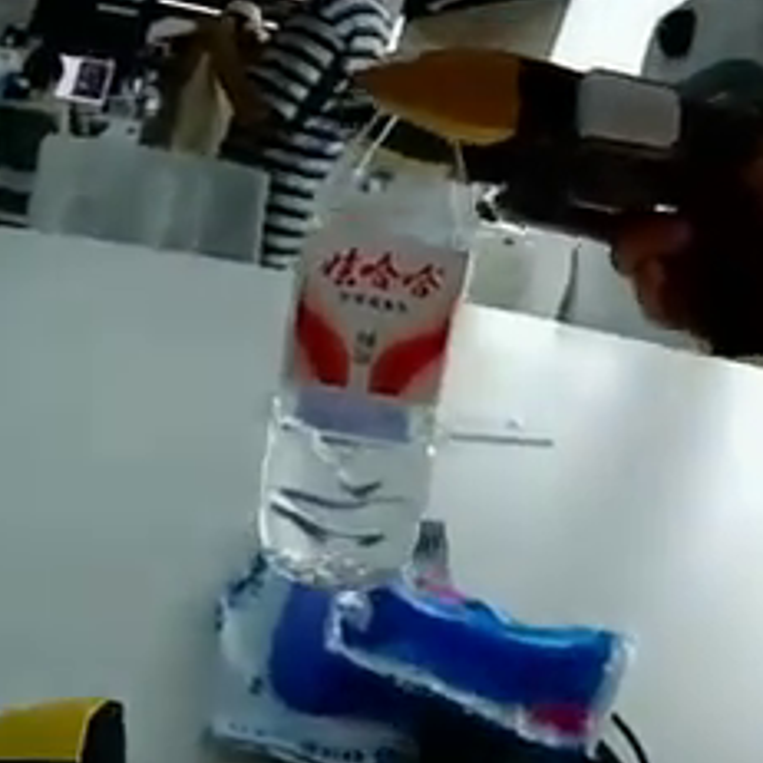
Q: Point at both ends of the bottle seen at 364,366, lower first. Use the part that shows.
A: 329,588 and 409,146
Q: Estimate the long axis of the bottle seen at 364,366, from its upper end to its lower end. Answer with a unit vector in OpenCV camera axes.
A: x=-0.18, y=0.98, z=0.09
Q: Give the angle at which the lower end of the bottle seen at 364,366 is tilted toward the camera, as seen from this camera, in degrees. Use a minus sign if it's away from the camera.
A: -5
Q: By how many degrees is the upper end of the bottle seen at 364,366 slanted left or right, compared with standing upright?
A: left by 4 degrees
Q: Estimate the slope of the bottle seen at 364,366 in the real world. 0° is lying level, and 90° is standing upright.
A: 76 degrees
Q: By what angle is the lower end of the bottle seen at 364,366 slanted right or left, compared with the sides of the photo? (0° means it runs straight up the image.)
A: left by 10 degrees
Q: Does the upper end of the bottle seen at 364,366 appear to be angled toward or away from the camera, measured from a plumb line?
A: away
